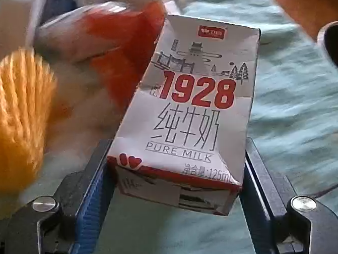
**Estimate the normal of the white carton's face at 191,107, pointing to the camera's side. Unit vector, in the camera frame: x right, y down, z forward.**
x=-0.04, y=-0.54, z=-0.84

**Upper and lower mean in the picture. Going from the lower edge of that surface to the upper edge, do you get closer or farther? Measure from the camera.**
Farther

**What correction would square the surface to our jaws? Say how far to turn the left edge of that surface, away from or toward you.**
Turn it 3° toward me

